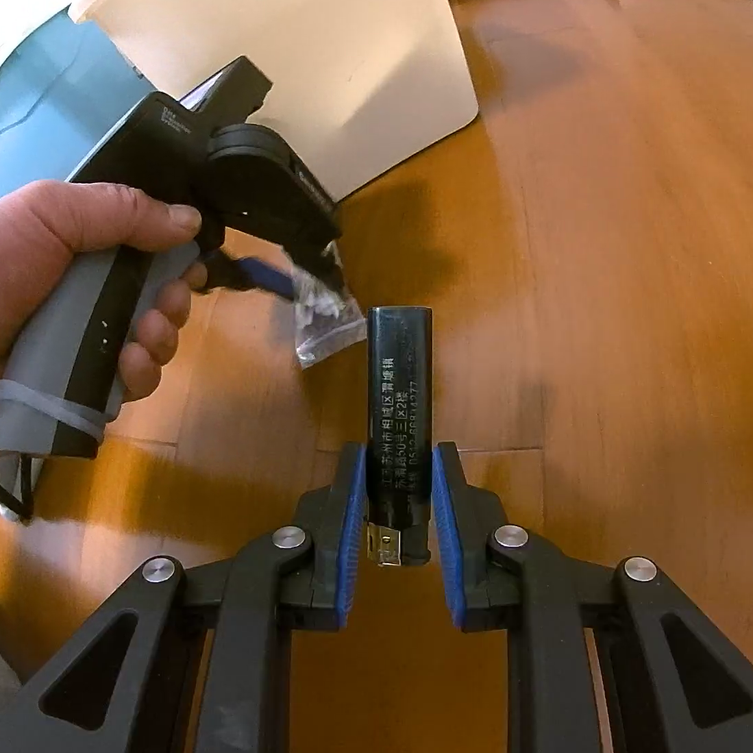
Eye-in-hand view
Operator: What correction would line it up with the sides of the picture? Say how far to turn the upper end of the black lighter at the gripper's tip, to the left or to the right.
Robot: turn it left by 2°
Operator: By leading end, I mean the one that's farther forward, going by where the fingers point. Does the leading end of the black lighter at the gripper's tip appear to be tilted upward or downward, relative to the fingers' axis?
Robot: up
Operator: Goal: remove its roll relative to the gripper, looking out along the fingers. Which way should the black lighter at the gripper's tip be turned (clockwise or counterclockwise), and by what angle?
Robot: turn it CCW by 1°
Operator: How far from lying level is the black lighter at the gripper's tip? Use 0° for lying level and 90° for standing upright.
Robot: 21°
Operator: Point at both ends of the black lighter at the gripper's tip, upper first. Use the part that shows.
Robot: [404, 305] and [396, 566]
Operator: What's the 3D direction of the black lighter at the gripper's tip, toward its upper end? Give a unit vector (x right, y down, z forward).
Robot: x=0.03, y=-1.00, z=0.01
